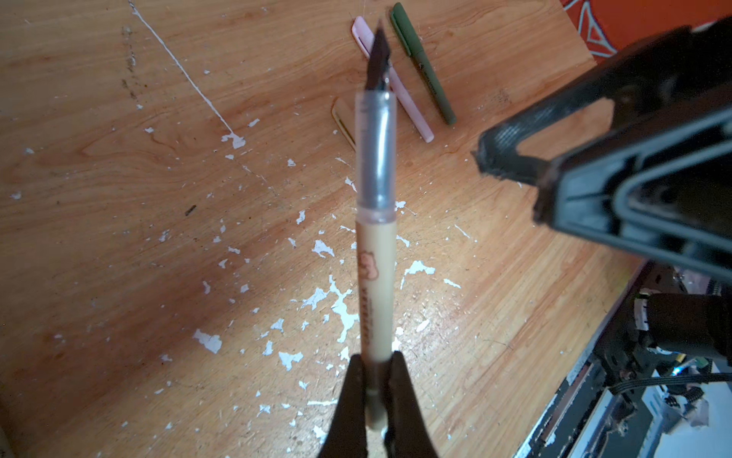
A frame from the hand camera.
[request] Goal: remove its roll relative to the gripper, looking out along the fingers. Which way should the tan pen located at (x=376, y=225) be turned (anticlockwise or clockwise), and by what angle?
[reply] Turn it clockwise by 1 degree
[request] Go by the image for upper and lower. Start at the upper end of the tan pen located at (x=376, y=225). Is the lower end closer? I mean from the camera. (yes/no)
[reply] No
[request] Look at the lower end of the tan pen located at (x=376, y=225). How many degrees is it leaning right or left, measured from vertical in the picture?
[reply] 0 degrees
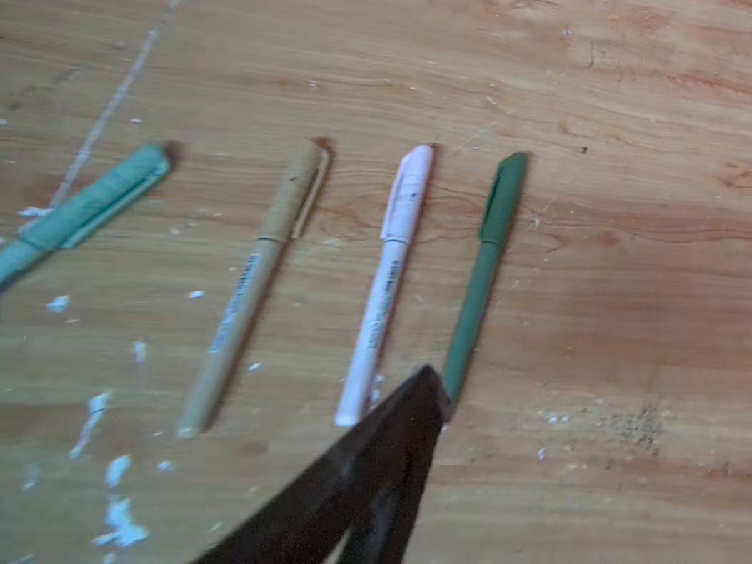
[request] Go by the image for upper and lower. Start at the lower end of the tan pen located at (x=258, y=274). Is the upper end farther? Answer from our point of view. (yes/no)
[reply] Yes
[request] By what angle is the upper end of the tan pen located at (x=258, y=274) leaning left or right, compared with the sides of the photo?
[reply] Right by 24 degrees
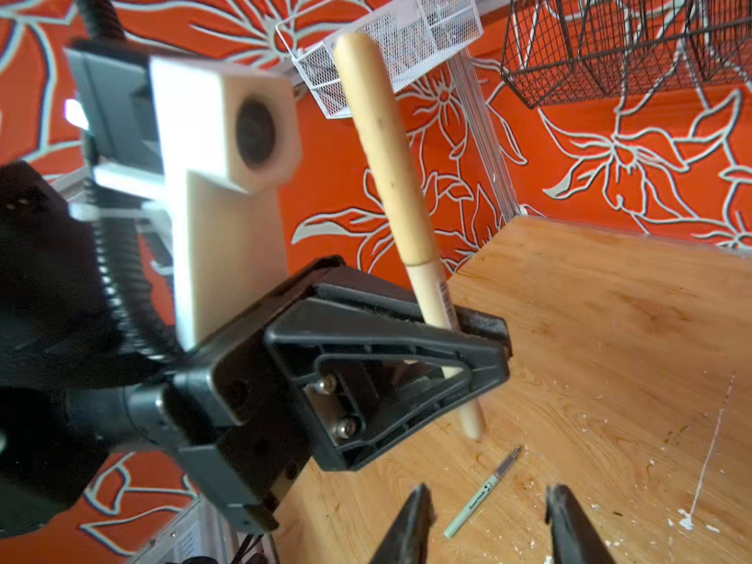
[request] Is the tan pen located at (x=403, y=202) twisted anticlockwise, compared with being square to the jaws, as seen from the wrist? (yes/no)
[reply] Yes
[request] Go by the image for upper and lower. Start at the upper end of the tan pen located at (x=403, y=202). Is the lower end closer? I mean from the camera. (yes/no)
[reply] No
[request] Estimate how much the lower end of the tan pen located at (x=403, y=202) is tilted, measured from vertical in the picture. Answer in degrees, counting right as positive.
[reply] 17
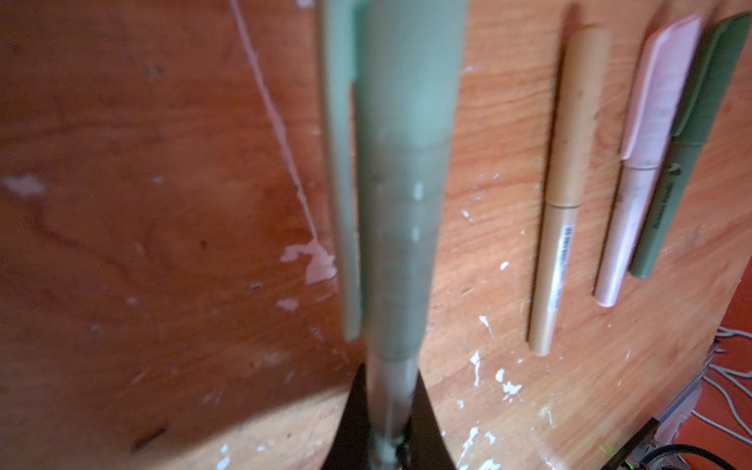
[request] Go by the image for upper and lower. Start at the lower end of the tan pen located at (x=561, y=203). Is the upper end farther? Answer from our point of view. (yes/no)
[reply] No
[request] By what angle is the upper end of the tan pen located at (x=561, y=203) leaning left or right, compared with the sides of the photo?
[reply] Right by 10 degrees
